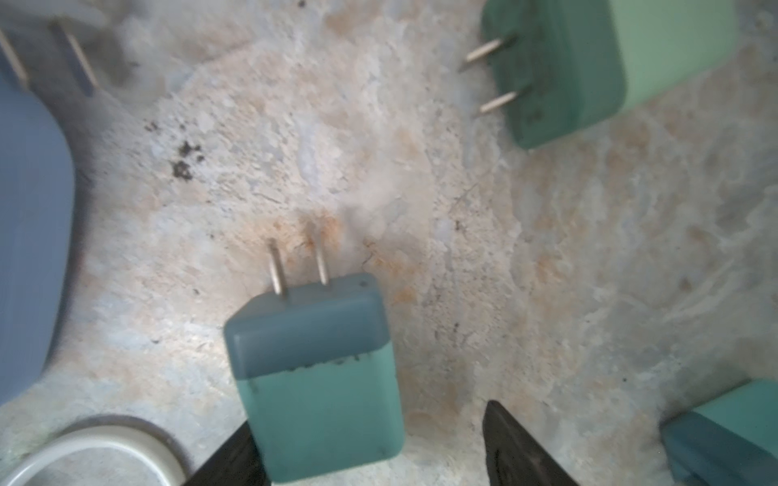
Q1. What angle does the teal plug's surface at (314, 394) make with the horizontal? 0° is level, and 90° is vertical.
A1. 1°

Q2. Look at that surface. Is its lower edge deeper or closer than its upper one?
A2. deeper

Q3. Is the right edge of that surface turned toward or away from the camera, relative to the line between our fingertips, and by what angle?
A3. away from the camera by 4°

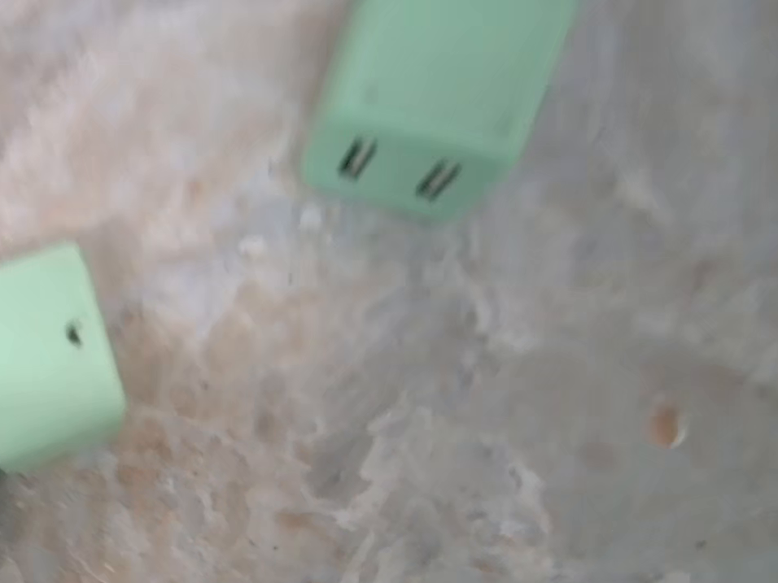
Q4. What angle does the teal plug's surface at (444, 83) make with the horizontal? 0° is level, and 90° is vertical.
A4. 7°

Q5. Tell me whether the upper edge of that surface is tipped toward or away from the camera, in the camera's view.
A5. away from the camera

